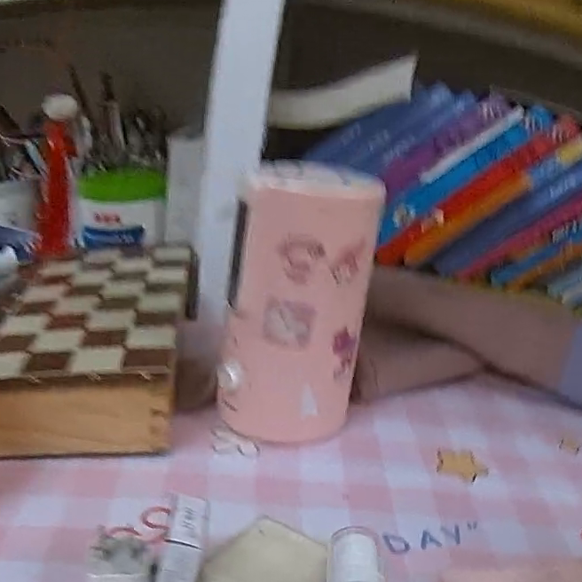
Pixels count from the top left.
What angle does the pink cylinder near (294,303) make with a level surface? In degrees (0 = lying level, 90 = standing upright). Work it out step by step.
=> Ends: upper (315,164); lower (277,444)
Axis, lower to upper (right, down, forward): x=0.11, y=-0.94, z=-0.32
Up: x=0.12, y=-0.93, z=-0.34
Result: 89°.
